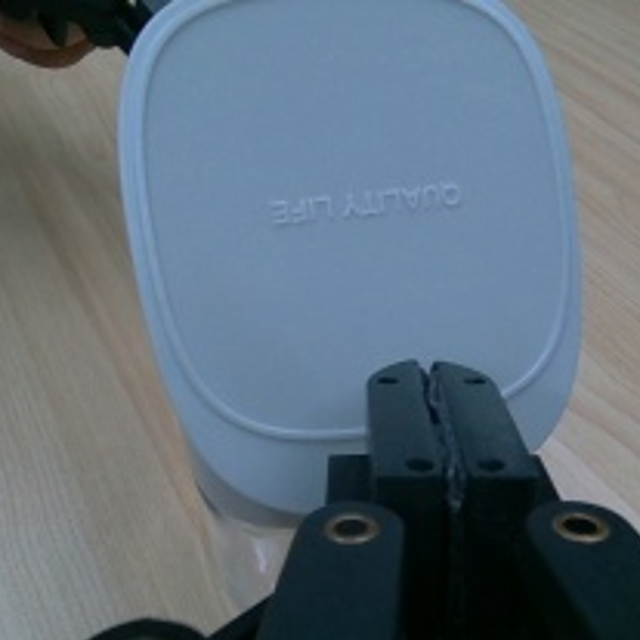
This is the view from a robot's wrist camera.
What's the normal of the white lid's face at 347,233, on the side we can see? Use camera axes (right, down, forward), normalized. [0.14, 0.11, -0.98]
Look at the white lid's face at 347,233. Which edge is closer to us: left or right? left
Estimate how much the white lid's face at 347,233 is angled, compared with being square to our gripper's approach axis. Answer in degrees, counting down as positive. -6
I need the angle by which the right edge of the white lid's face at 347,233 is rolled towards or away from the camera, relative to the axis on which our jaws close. 12° away
